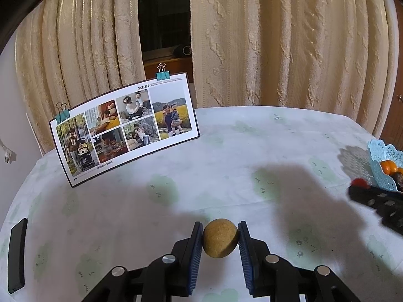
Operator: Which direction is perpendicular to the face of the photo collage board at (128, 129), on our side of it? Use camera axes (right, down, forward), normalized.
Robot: x=0.39, y=0.18, z=-0.90
